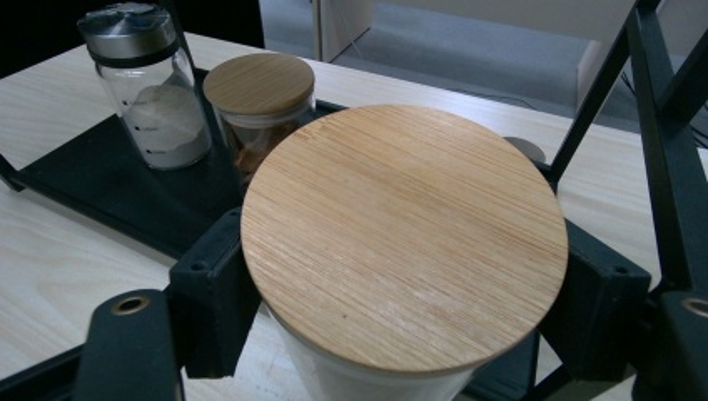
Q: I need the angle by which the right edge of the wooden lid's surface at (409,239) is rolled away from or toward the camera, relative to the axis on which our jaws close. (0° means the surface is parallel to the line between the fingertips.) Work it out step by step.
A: Normal (right, down, forward): (0.00, -0.59, -0.81)
Line between the fingertips: (1.00, 0.01, 0.01)
Result: 0 deg.
